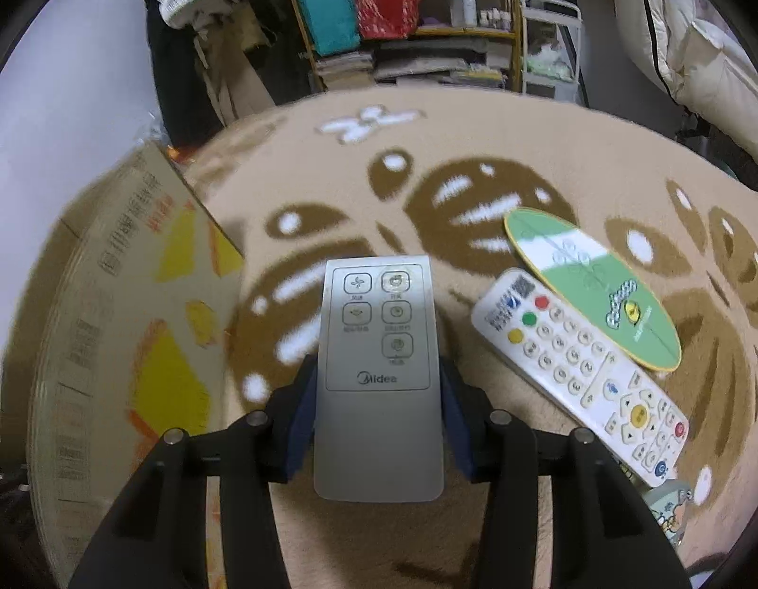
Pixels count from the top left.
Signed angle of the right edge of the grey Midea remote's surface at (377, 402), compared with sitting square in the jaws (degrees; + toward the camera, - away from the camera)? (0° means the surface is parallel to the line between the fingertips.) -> 8
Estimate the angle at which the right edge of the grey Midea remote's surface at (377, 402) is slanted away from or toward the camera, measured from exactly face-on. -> 8° toward the camera
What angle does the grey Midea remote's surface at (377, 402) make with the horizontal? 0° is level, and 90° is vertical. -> 5°
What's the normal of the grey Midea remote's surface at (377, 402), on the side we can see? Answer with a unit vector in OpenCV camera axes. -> [-0.13, -0.41, -0.90]
